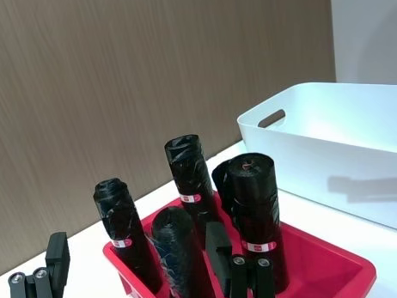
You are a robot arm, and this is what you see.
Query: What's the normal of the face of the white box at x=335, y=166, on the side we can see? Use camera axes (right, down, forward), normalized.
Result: x=-0.72, y=0.50, z=-0.48
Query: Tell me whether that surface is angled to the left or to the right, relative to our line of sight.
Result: to the left
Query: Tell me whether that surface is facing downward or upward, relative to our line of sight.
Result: downward
